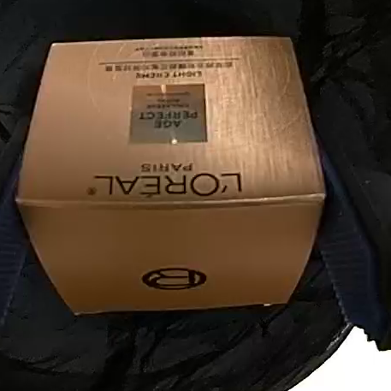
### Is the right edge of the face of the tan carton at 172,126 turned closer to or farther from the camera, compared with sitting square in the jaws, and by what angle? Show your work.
Normal (right, down, forward): [-0.02, -0.45, -0.89]
Line between the fingertips: [1.00, 0.00, 0.04]
Result: closer to the camera by 3 degrees

